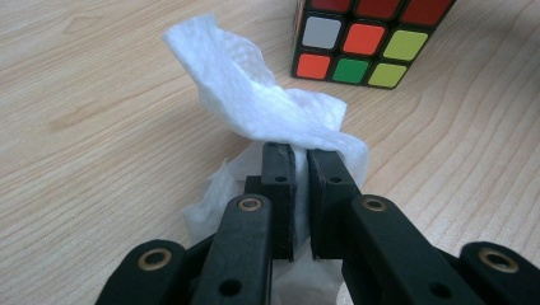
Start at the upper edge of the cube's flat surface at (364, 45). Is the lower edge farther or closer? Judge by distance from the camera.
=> farther
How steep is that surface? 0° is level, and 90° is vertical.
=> 87°
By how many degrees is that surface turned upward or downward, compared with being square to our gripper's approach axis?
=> down by 41°
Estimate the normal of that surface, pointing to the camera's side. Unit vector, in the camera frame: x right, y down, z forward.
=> (-0.09, 0.85, -0.53)
